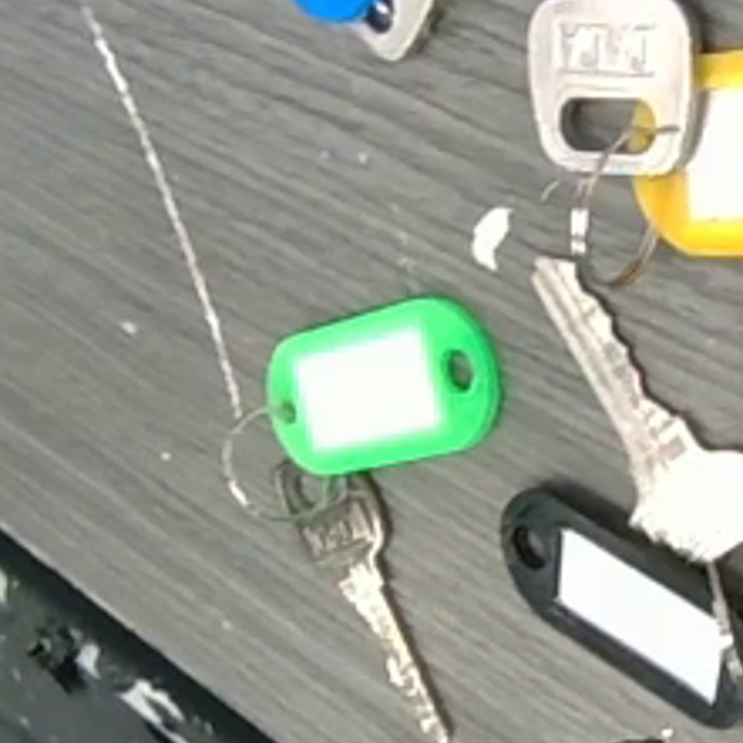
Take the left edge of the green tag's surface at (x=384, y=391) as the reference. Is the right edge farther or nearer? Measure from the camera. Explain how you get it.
Normal (right, down, forward): [-0.73, 0.19, -0.66]
Result: Nearer

